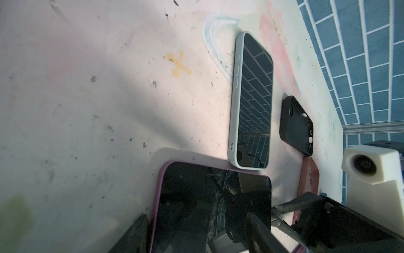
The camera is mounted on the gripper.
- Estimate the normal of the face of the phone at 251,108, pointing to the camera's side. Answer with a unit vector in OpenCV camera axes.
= (0.65, -0.08, -0.76)
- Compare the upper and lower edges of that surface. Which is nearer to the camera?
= lower
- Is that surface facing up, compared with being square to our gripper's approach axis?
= yes
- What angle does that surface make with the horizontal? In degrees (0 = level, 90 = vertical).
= 1 degree
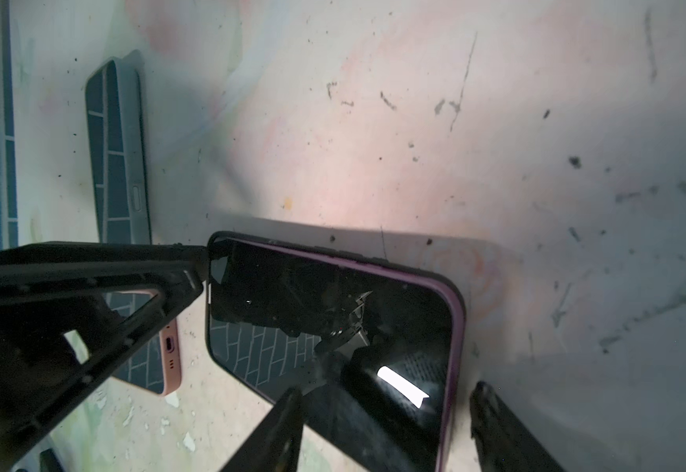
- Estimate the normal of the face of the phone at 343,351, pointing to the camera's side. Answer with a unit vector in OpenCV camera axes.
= (-0.59, 0.05, -0.81)
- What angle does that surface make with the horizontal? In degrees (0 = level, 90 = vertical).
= 1 degree
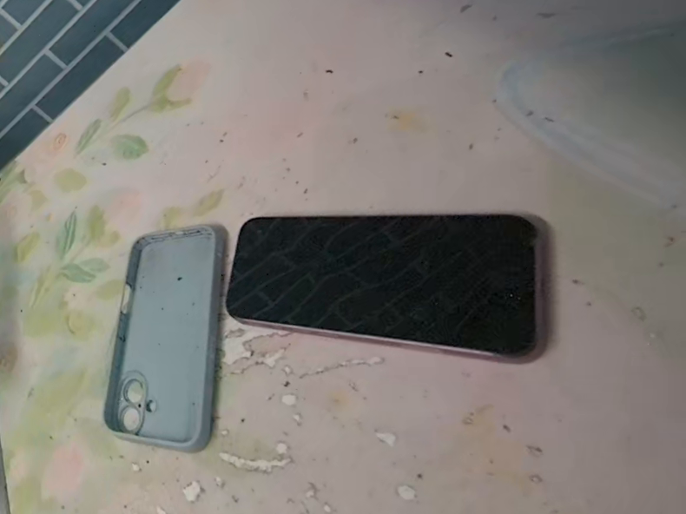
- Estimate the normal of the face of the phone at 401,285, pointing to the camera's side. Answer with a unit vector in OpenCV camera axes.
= (-0.43, -0.46, -0.77)
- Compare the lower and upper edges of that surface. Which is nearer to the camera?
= lower
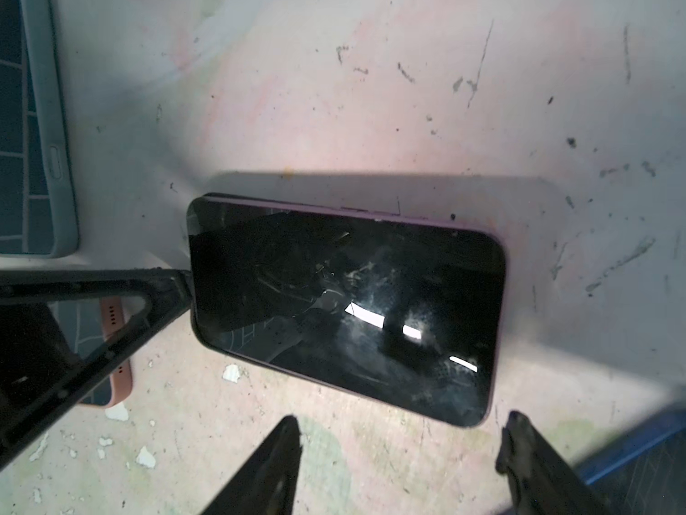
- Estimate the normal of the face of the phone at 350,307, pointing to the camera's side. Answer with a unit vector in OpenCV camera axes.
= (-0.48, 0.14, -0.87)
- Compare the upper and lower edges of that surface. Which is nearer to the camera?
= upper
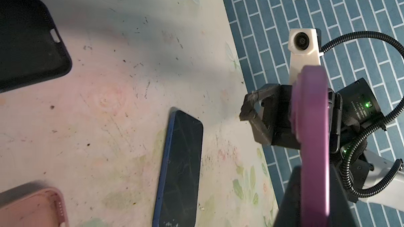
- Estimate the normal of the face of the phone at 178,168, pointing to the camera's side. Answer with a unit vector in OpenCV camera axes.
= (0.82, -0.23, -0.53)
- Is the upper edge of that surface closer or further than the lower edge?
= further
